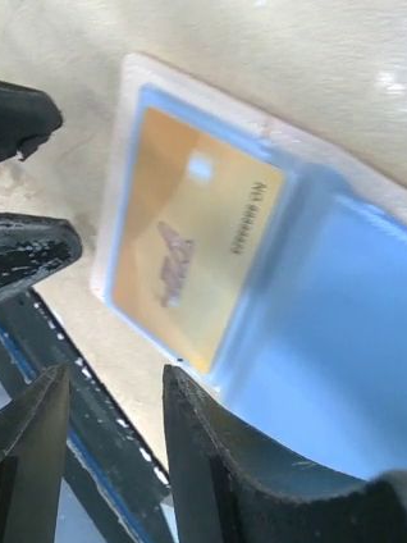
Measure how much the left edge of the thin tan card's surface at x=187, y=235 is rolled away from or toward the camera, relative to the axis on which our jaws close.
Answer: away by 47°
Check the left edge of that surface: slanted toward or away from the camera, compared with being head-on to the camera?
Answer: away
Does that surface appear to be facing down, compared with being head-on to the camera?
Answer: yep
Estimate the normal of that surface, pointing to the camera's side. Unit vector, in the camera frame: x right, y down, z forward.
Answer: [-0.63, 0.35, -0.69]
